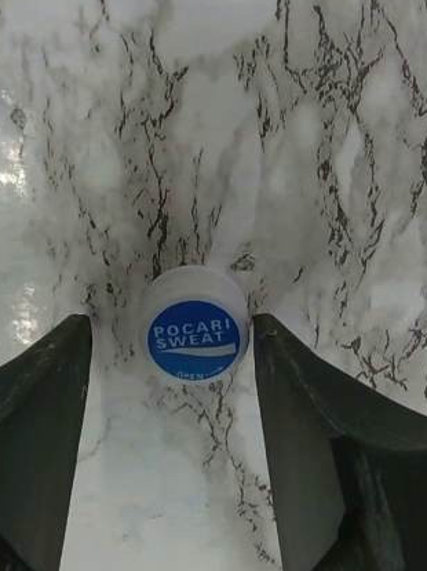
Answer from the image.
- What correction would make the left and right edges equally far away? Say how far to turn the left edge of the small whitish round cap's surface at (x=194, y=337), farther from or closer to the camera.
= 0°
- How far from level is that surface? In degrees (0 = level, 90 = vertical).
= 2°
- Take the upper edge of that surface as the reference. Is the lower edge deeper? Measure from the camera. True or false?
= True
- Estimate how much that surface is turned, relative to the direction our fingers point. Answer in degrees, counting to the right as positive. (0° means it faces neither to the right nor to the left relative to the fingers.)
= -1
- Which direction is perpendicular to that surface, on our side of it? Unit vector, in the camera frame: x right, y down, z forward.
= x=0.03, y=0.41, z=-0.91
